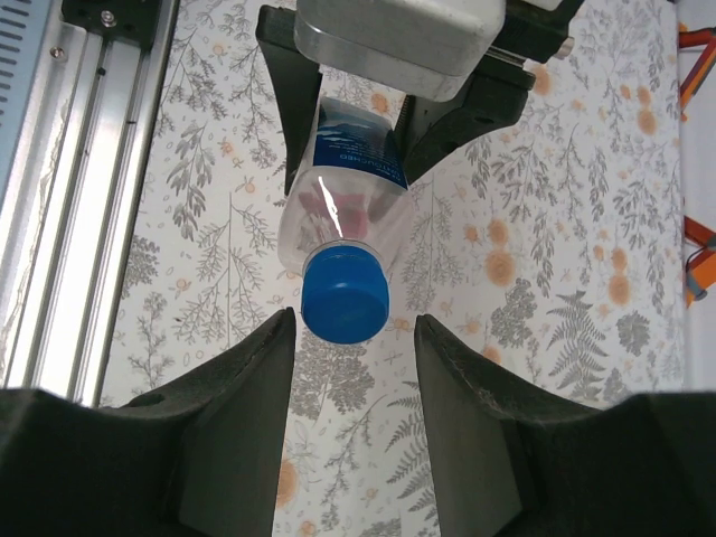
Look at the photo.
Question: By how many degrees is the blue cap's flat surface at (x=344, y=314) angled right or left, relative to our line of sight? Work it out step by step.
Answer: Normal (right, down, forward): (0.08, 0.53, -0.85)
Result: 4 degrees right

